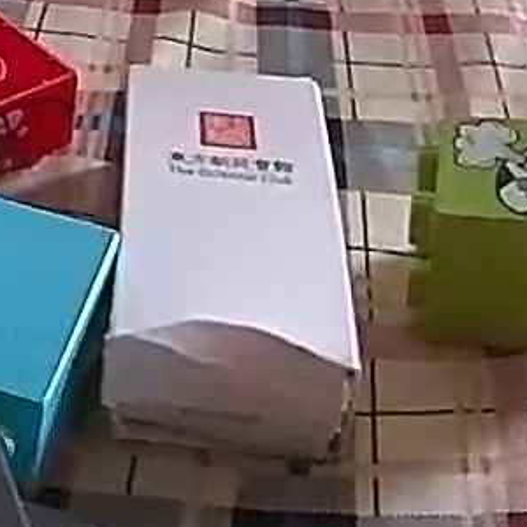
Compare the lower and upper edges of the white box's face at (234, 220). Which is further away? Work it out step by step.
Normal (right, down, forward): [0.20, -0.72, -0.66]
Result: upper
